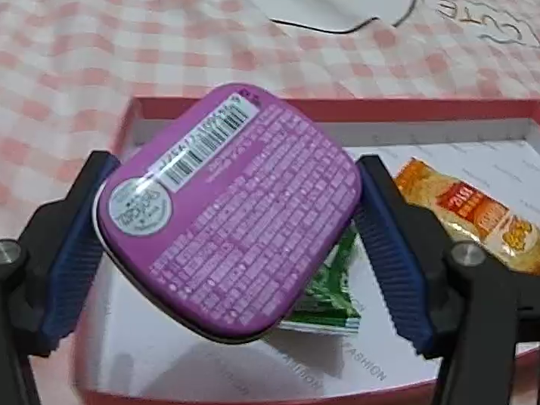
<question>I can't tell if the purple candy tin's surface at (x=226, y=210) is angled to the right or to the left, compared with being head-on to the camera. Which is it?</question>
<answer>to the right</answer>
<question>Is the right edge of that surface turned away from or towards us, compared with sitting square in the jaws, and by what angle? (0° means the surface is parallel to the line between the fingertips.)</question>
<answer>11 deg away from us</answer>
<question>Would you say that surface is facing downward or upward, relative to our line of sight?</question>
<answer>upward</answer>
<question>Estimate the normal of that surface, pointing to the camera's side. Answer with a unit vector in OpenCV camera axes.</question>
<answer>(0.27, -0.41, -0.87)</answer>
